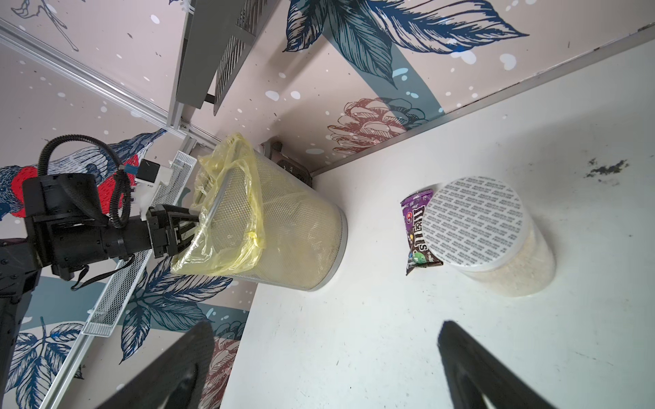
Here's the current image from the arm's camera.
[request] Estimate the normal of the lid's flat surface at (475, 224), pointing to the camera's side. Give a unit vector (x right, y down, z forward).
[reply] x=-0.74, y=-0.40, z=-0.53
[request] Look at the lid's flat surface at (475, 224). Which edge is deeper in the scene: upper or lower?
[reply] the upper edge
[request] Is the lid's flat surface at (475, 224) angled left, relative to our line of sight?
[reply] yes
